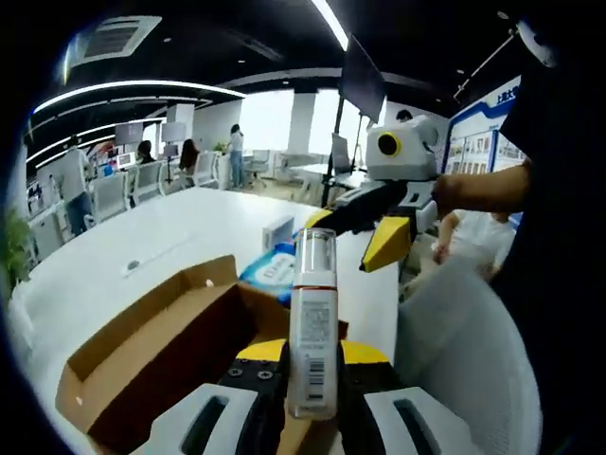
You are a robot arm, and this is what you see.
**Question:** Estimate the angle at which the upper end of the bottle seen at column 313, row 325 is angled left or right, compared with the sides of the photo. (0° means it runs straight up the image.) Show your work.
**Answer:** Ends: upper column 316, row 228; lower column 310, row 420
Result: 2° right

